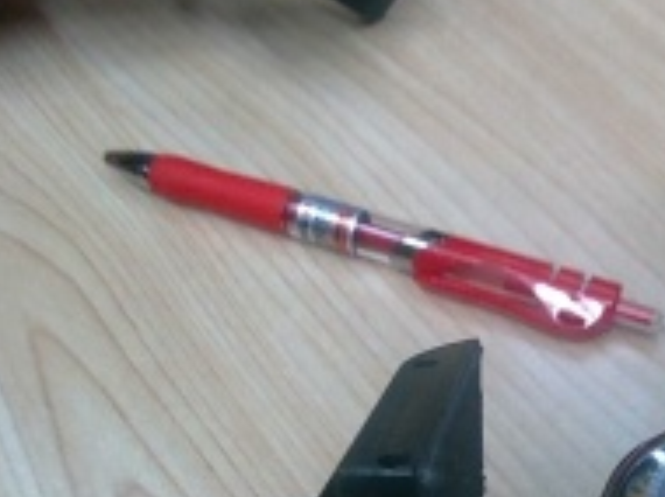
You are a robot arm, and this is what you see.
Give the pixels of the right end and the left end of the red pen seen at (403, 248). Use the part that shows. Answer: (655, 328) and (106, 154)
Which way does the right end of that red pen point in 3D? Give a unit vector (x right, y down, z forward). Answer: x=0.86, y=0.27, z=-0.44
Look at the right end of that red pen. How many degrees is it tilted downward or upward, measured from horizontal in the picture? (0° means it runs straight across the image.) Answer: Down by 18 deg
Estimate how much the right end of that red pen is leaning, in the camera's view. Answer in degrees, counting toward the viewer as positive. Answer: 24
